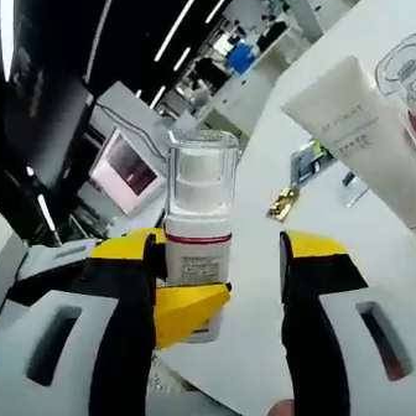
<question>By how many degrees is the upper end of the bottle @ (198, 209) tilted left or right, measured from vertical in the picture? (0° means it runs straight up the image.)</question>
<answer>Right by 4 degrees.</answer>
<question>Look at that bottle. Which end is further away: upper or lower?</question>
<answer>The lower end.</answer>
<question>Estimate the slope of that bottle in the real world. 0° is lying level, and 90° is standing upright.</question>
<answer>35 degrees.</answer>
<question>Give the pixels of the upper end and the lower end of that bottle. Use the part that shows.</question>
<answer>(203, 129) and (194, 287)</answer>
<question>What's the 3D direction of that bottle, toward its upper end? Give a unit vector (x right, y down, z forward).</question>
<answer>(0.07, -0.92, -0.39)</answer>
